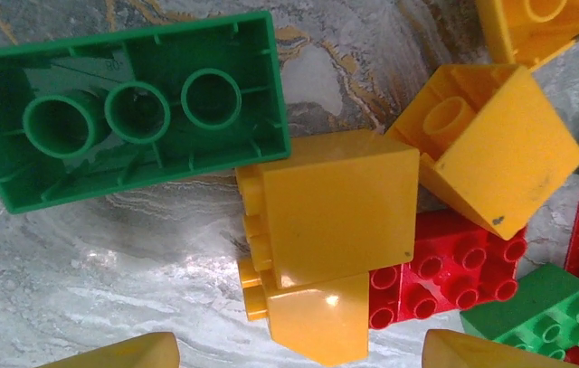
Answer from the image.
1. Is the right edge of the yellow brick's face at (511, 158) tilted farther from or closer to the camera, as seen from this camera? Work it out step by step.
Normal (right, down, forward): (0.23, 0.30, -0.93)
Result: farther
